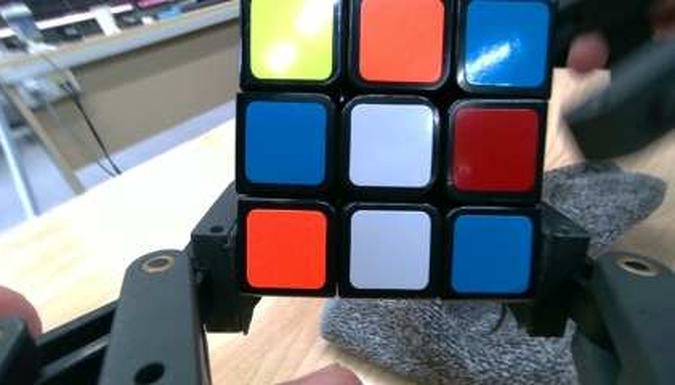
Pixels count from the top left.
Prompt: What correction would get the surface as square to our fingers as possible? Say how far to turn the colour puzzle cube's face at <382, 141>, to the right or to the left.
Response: Turn it 3° right.

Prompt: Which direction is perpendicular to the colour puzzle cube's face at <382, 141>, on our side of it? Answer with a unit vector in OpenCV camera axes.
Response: (-0.04, 0.12, -0.99)

